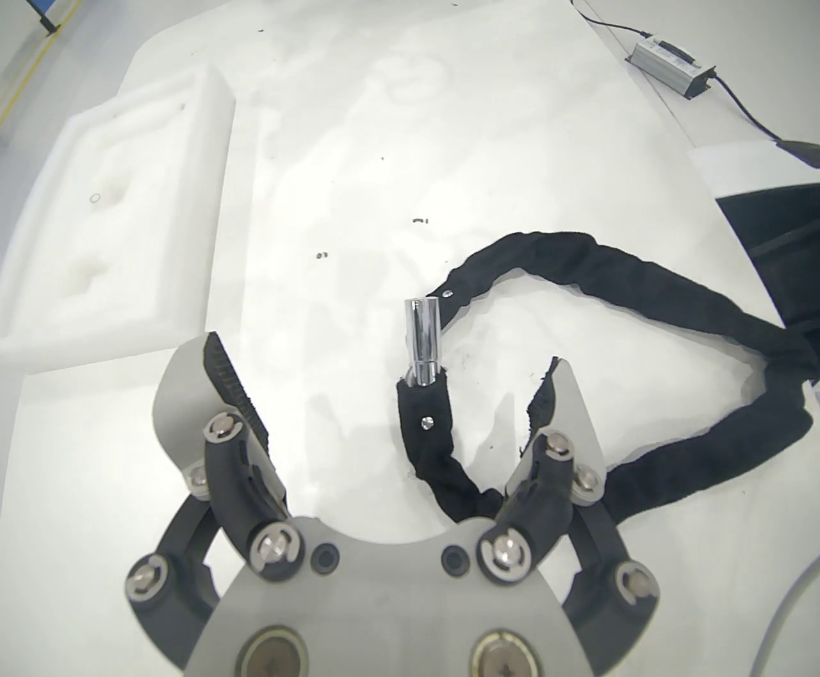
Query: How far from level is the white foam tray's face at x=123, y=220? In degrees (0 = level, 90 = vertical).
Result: 2°
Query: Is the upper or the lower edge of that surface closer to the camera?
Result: The lower edge
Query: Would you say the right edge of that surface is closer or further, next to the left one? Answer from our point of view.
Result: Closer
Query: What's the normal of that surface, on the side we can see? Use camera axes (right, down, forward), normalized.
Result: [-0.15, -0.34, -0.93]
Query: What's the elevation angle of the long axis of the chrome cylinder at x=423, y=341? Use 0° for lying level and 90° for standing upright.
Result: 25°
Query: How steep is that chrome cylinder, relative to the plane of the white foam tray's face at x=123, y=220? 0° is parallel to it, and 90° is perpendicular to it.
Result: 25°
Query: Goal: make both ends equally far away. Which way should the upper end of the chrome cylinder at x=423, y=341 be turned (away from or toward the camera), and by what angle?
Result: Turn it 6° away from the camera
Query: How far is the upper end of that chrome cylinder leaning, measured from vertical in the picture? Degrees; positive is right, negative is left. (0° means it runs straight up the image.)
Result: -2
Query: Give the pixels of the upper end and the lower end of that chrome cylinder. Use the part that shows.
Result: x=421, y=297 and x=424, y=385
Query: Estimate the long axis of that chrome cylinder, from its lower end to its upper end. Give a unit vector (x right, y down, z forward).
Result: [-0.03, -1.00, -0.09]
